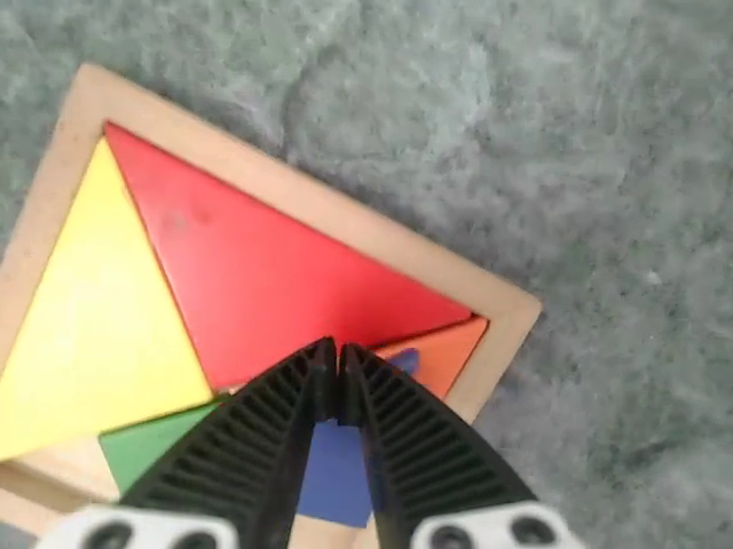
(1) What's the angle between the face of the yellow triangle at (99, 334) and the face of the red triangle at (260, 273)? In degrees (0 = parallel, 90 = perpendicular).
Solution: 2 degrees
